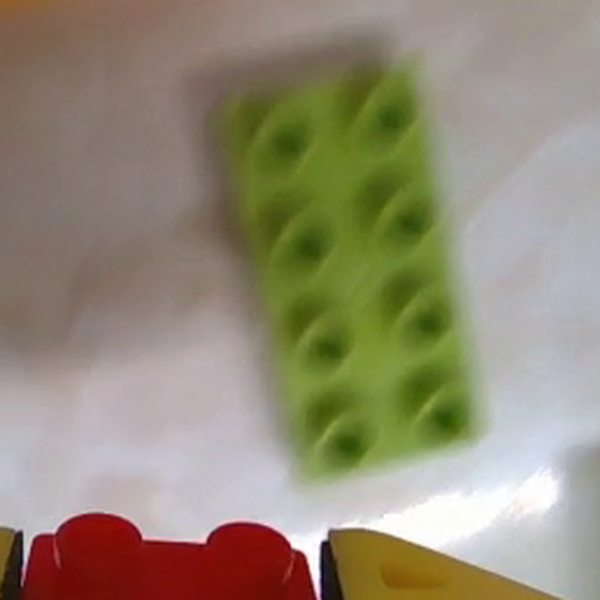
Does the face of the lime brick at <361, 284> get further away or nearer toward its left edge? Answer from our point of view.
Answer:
Nearer.
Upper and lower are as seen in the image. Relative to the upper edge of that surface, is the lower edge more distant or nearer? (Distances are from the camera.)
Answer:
More distant.
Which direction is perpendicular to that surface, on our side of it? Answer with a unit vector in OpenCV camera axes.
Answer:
x=0.19, y=0.19, z=-0.96
